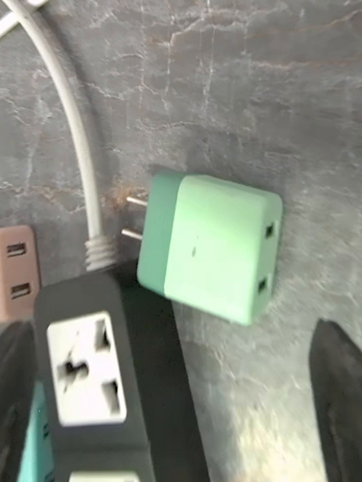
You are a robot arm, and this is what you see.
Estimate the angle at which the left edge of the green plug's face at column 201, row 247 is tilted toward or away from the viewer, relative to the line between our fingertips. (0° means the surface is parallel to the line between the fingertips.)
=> 28° away.
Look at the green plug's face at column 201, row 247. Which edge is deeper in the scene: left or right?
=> Left.
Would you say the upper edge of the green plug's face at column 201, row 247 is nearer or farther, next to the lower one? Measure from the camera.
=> Nearer.
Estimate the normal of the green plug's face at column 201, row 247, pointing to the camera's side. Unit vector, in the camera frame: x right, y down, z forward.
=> x=-0.44, y=0.12, z=-0.89
